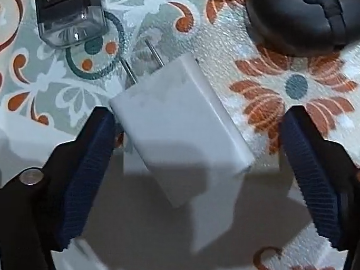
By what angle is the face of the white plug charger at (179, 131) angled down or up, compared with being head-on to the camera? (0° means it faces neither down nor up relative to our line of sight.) Down by 3°.
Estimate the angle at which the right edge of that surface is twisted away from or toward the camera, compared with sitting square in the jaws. Toward the camera by 5°.
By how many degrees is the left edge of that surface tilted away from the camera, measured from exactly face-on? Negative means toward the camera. 8
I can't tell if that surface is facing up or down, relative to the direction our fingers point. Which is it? Up.
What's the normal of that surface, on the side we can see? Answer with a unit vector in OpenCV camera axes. (-0.14, 0.06, -0.99)
